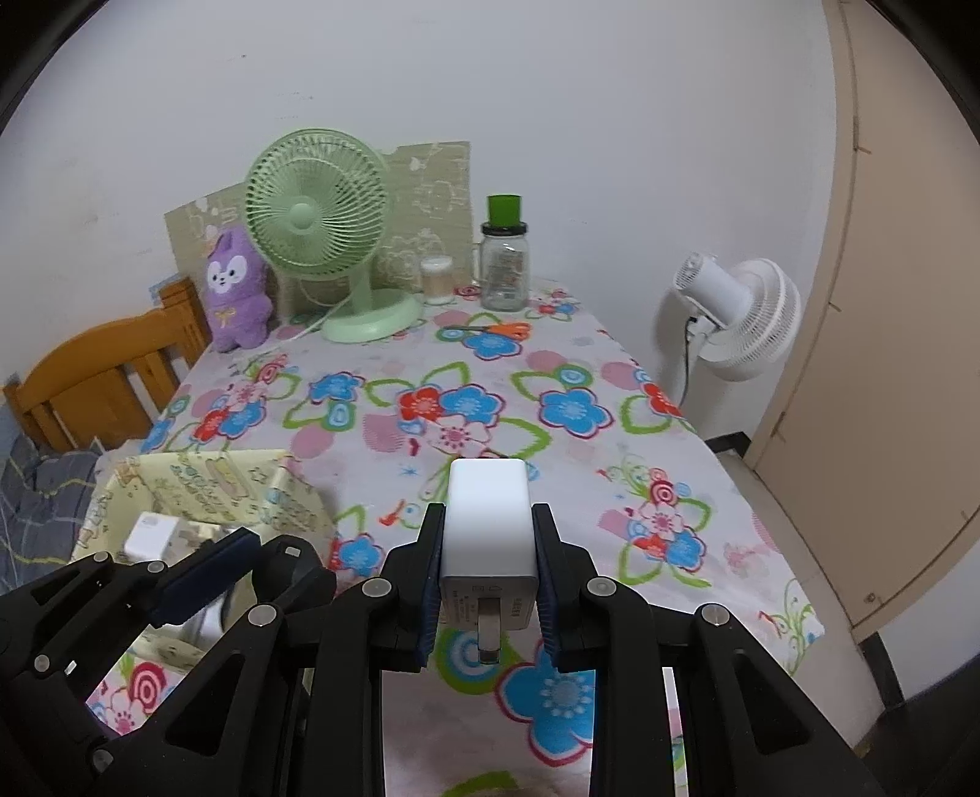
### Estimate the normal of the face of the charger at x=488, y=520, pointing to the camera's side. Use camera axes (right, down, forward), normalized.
[-0.04, -0.82, -0.56]

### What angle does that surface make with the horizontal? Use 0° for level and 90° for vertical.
3 degrees

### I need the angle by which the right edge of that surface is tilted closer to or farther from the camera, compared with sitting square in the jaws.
3 degrees closer

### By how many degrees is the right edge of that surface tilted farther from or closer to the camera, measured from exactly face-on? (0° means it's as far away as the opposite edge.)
3 degrees closer

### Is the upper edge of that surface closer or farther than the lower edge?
farther

